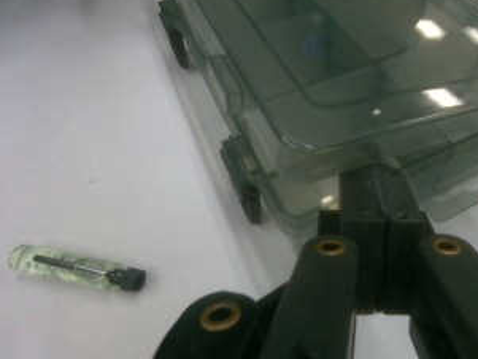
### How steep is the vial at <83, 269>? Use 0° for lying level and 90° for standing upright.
4°

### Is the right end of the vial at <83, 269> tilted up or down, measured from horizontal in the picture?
down

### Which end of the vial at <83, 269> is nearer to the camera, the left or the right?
the right end

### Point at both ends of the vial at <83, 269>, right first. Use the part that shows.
<144, 281> and <10, 255>

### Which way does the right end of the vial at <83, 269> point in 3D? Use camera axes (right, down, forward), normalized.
x=0.90, y=0.13, z=-0.42

